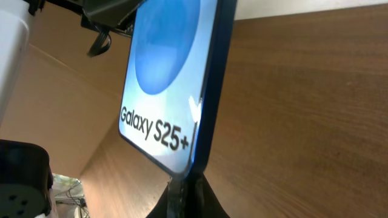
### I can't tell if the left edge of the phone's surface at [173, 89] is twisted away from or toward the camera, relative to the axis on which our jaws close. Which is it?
Away

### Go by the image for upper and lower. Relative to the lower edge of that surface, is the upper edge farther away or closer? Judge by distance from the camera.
Farther away

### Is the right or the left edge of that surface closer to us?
Right

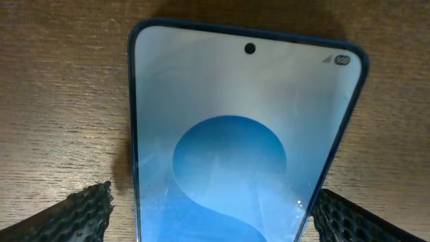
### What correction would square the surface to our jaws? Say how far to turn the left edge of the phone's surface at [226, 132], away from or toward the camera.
Turn it 1° toward the camera

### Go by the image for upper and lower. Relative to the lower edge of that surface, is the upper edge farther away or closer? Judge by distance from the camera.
Closer

